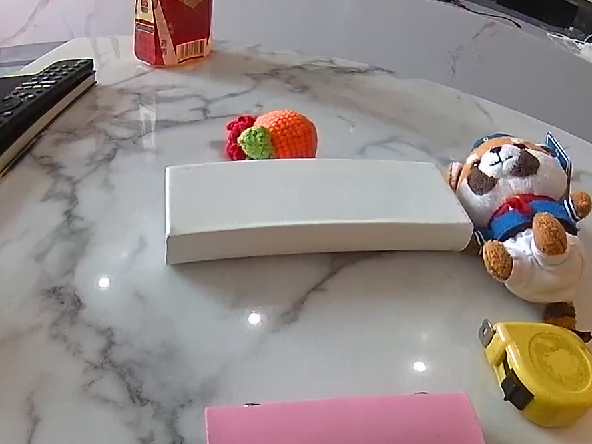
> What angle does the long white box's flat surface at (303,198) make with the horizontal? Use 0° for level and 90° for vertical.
4 deg.
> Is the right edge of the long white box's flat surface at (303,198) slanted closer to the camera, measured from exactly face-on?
No.
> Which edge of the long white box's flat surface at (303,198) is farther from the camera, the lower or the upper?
The upper edge.
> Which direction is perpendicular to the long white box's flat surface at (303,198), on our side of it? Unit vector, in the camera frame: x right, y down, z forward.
x=0.11, y=-0.74, z=-0.67
